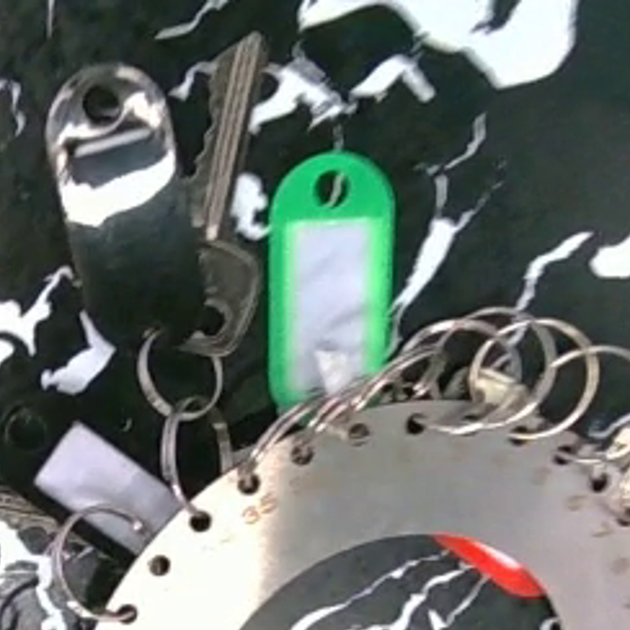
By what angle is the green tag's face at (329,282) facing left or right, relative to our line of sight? 14° right
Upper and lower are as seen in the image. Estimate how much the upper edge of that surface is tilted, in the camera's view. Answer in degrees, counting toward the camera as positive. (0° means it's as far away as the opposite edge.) 4
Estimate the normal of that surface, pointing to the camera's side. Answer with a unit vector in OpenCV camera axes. (0.23, 0.10, -0.97)
